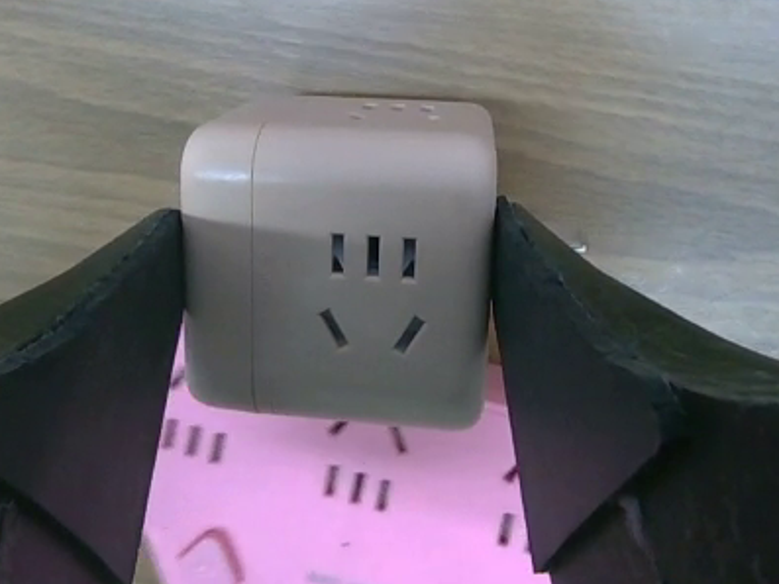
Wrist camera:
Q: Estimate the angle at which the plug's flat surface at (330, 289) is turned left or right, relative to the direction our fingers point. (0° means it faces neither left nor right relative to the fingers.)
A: 9° left.
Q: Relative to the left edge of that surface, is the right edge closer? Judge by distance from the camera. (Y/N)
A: Y
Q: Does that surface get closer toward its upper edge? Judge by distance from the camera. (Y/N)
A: Y
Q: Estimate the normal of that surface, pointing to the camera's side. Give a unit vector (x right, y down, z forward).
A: (-0.10, 0.35, -0.93)
